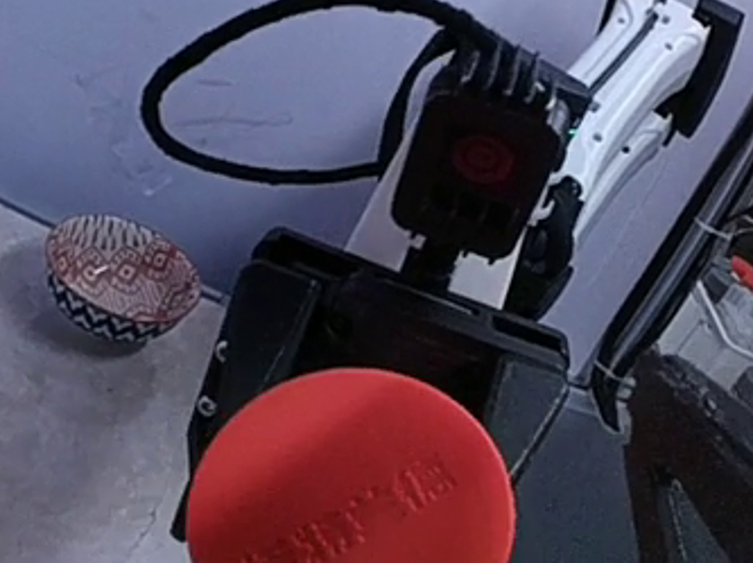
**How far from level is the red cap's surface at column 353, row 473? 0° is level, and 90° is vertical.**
54 degrees

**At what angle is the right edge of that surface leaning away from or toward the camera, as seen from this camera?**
0 degrees

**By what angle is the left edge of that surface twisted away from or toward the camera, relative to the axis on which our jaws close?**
away by 4 degrees

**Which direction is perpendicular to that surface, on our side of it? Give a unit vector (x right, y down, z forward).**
[0.03, -0.14, -0.99]

